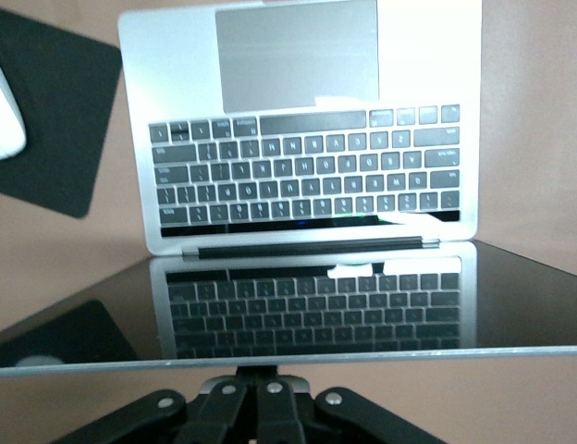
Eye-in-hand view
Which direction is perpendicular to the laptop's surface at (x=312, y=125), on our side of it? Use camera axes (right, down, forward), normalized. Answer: (-0.03, 0.16, -0.99)
